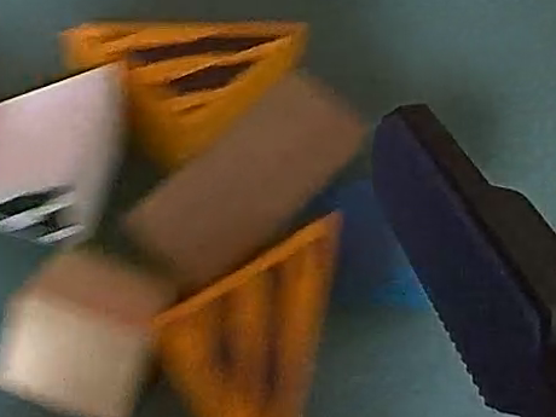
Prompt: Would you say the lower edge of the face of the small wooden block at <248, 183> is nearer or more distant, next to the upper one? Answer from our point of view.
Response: Nearer

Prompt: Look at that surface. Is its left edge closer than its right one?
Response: Yes

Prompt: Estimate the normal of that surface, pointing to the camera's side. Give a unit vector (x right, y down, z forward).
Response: [0.18, -0.33, -0.93]

